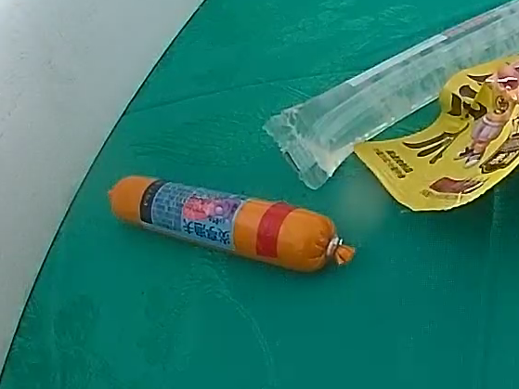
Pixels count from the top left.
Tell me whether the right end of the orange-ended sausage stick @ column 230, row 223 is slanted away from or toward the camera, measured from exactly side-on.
Toward the camera.
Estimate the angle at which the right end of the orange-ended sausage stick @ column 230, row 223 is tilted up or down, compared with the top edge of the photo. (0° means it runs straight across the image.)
14° down.
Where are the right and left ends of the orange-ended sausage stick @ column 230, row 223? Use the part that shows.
column 354, row 254 and column 109, row 193
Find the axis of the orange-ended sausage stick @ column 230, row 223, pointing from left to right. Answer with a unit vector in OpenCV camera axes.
x=0.78, y=0.17, z=-0.60
